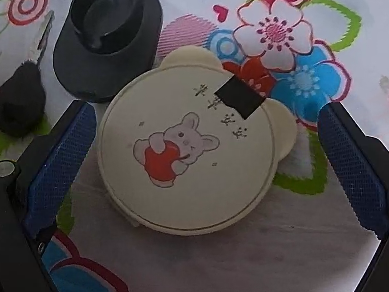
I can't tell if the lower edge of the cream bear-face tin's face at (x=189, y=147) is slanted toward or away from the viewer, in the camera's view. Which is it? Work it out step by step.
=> Normal (right, down, forward): [-0.06, -0.21, -0.98]
Result: Toward.
